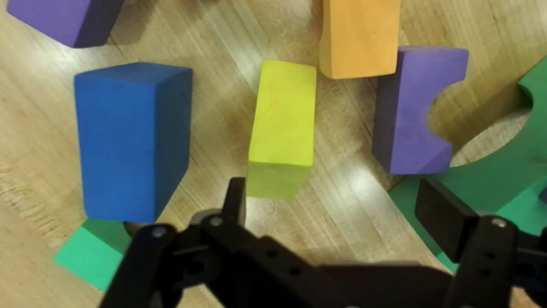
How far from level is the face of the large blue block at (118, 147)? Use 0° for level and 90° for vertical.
1 deg
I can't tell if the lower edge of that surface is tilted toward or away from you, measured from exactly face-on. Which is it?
Away
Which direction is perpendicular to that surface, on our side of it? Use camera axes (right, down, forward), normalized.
x=0.01, y=0.33, z=-0.94
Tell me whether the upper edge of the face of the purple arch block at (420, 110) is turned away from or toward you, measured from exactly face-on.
Toward
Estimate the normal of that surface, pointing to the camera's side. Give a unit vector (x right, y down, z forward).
x=0.00, y=0.33, z=-0.94
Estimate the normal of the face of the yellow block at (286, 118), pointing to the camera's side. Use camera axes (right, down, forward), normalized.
x=0.09, y=-0.40, z=-0.91
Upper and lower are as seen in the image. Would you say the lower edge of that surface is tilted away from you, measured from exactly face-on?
Nope
